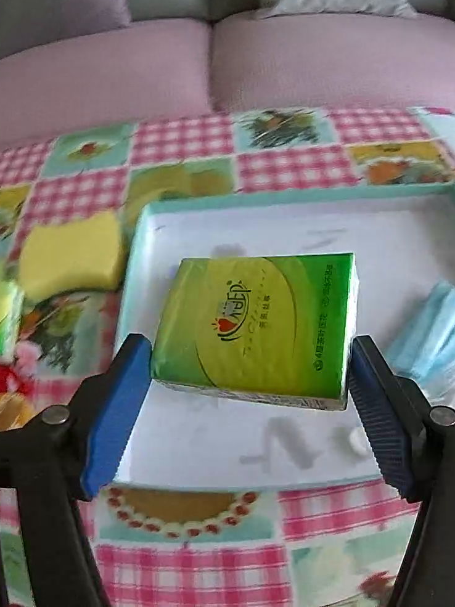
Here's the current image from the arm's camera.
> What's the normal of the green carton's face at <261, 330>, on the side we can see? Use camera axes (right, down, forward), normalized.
x=-0.38, y=-0.38, z=-0.84
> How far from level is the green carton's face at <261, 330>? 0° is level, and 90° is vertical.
18°.
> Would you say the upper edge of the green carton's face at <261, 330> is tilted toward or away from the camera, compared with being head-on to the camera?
Away.
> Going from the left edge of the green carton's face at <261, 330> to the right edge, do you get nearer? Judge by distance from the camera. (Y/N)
Y
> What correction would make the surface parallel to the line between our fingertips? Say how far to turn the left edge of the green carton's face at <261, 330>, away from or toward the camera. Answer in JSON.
{"turn": "toward", "degrees": 20}
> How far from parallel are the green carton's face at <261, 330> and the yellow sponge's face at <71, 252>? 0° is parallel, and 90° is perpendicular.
18°.
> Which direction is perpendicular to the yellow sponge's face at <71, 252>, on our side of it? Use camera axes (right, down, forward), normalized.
x=-0.08, y=-0.47, z=-0.88
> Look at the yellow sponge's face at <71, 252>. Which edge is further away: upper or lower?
The upper edge.
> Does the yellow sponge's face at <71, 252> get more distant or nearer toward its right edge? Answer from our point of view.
Nearer.
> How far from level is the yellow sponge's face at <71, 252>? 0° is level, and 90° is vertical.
3°.
